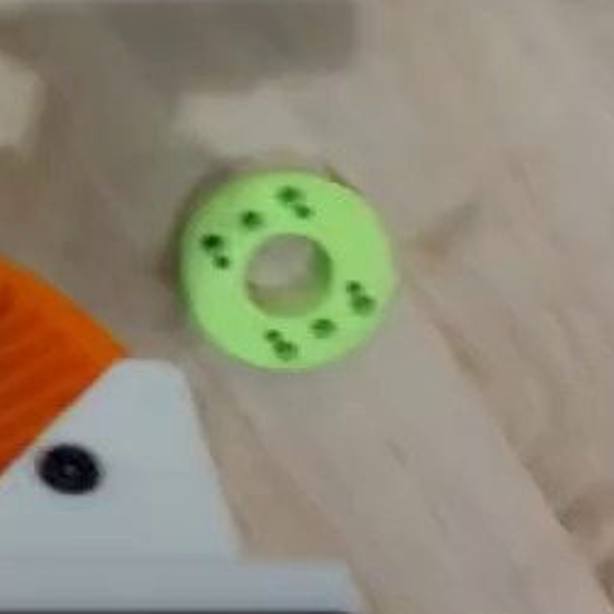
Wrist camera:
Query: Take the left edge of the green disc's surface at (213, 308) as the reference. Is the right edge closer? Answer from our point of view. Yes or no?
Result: No.
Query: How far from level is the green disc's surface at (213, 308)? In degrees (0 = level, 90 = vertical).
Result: 1°.
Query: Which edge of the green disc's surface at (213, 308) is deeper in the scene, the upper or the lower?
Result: The lower edge.
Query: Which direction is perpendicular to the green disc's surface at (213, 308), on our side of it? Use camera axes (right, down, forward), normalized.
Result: x=0.29, y=0.27, z=-0.92
